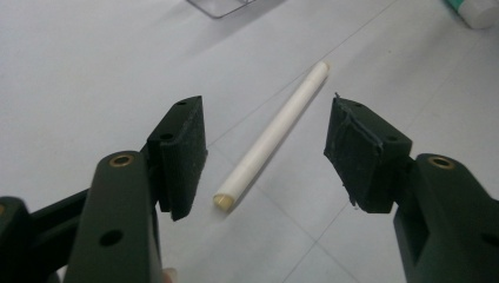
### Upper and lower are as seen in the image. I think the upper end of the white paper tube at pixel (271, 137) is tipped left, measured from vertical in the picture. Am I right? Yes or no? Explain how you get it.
Ends: upper (327, 64); lower (217, 206)
Result: No.

